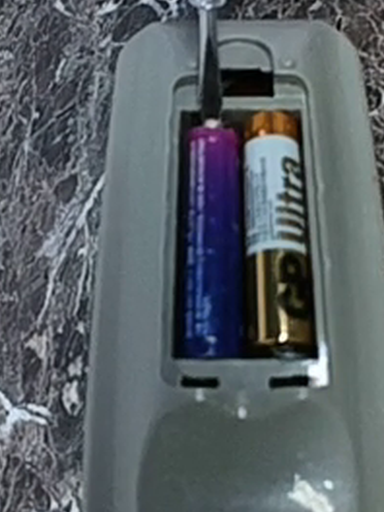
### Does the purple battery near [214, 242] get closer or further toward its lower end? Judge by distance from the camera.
Closer

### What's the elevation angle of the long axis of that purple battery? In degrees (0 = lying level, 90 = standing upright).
8°

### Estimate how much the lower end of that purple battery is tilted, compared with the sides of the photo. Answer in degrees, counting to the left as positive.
0

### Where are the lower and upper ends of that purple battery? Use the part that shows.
[214, 358] and [214, 127]

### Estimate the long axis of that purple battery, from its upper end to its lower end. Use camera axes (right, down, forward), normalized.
[-0.02, 0.91, -0.41]

